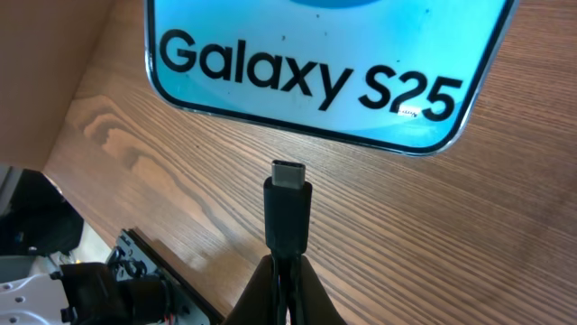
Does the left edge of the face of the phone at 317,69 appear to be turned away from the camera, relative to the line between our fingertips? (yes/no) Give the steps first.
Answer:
Normal (right, down, forward): (-0.17, 0.35, -0.92)
Line between the fingertips: (1.00, 0.01, 0.00)
Result: yes
